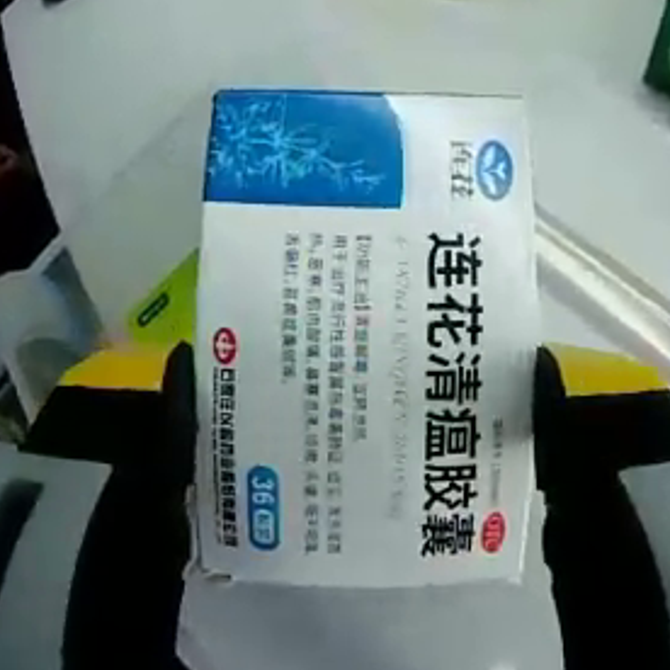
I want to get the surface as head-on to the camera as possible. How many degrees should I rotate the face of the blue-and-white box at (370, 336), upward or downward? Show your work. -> Normal (right, down, forward): [-0.03, 0.04, -1.00]
Result: turn it 2 degrees up
